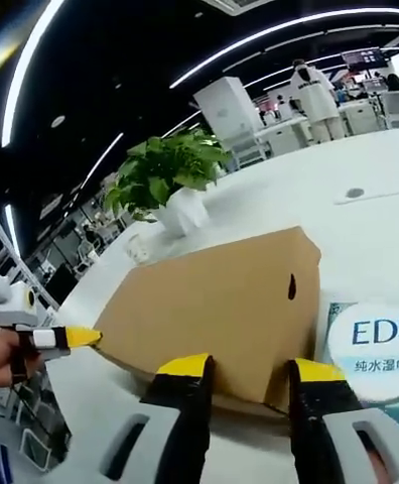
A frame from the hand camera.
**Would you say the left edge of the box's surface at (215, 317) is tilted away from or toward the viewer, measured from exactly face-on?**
away from the viewer

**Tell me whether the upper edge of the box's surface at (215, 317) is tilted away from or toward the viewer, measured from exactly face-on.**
away from the viewer

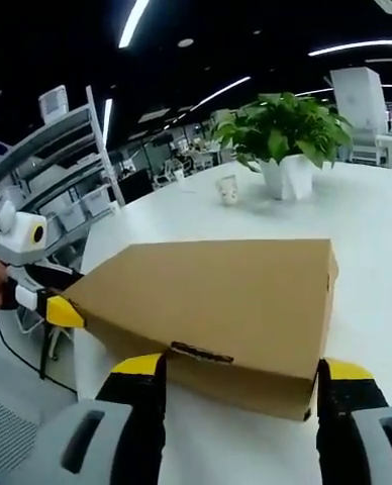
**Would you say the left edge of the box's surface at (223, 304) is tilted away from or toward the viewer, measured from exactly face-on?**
away from the viewer

